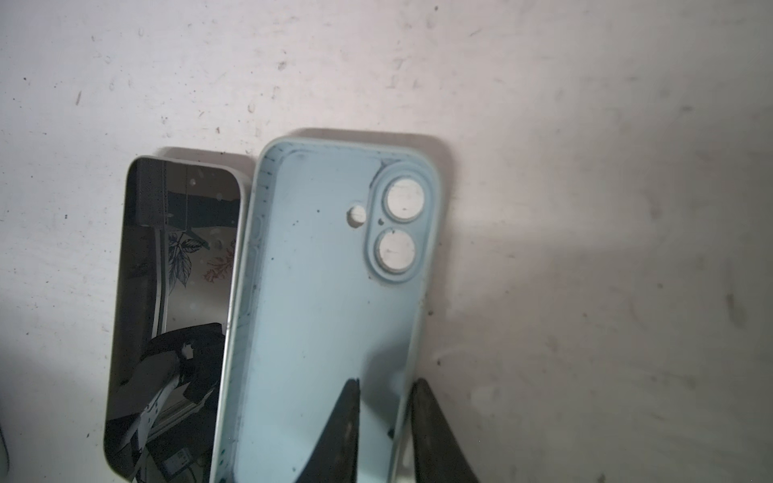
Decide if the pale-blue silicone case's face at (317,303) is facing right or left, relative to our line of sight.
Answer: Left.
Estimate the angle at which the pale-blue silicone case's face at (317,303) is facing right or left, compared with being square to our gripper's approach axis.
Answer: Left by 18°.
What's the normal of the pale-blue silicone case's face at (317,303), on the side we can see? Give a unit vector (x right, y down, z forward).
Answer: (-0.27, 0.02, -0.96)
